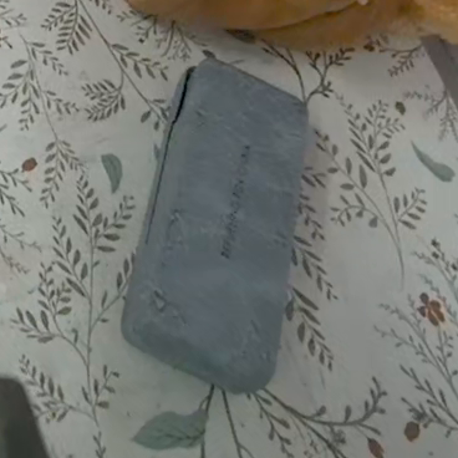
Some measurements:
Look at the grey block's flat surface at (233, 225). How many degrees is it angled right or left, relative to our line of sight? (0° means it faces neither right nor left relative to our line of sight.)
29° right

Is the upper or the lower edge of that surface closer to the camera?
Lower

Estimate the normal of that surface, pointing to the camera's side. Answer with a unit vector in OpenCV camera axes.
(0.44, -0.44, -0.79)

